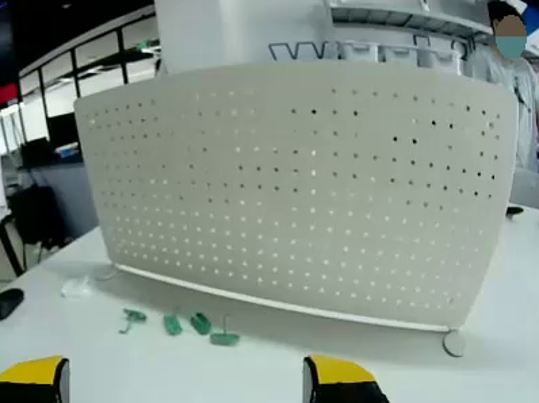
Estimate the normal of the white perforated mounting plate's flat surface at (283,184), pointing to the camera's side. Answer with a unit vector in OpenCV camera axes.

x=-0.25, y=0.35, z=-0.90

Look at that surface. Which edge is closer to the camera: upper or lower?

upper

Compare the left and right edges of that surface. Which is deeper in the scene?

left

